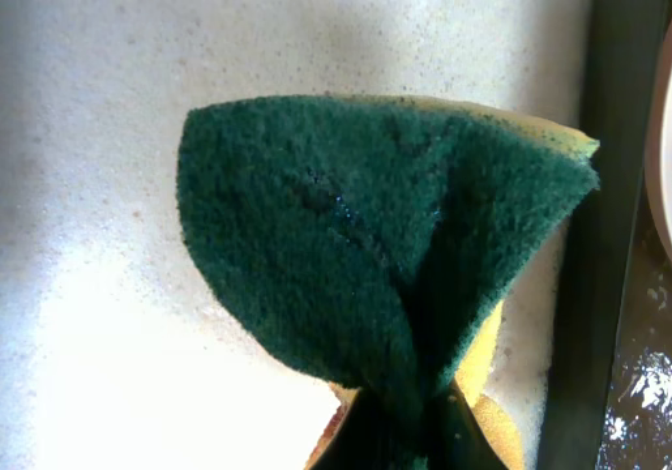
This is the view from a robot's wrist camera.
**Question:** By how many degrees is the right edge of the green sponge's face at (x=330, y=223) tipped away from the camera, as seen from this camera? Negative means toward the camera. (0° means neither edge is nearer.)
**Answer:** -6

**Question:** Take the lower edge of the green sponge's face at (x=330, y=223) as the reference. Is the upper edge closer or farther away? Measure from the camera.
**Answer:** closer

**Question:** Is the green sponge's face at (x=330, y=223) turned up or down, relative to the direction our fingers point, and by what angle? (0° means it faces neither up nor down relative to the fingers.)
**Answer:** 15° up

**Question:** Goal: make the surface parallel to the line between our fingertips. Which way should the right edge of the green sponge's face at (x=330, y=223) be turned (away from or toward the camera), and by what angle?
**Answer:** turn it 5° toward the camera

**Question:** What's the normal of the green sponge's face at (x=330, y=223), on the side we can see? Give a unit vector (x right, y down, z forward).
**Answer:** [-0.08, 0.20, -0.98]

